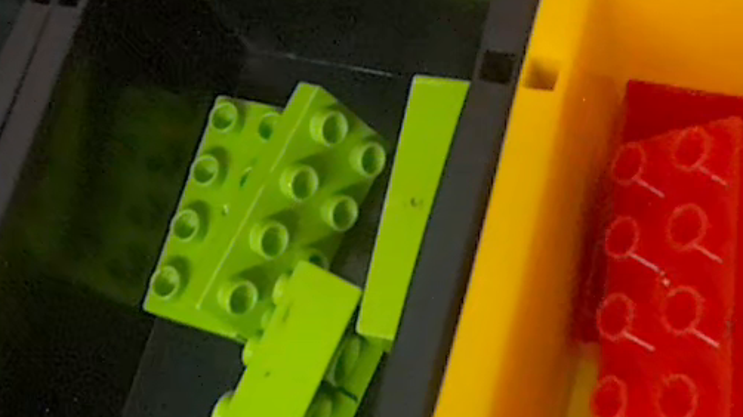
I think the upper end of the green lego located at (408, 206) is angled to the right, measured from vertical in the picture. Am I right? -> Yes.
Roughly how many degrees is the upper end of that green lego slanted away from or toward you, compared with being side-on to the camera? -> 13 degrees away from me.
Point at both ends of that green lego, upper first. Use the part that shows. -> (443, 75) and (371, 340)
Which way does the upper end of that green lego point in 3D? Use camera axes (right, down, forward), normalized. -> [0.28, -0.93, 0.21]
